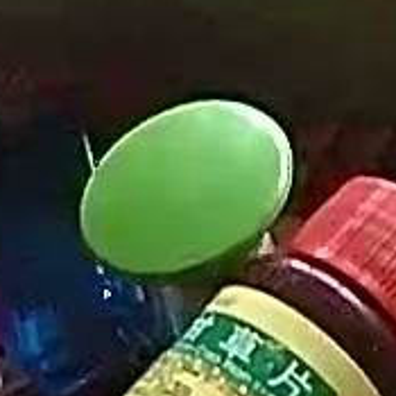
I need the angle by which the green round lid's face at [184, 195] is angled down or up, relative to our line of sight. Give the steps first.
Normal (right, down, forward): [-0.36, -0.63, -0.69]
Result: 43 degrees up.
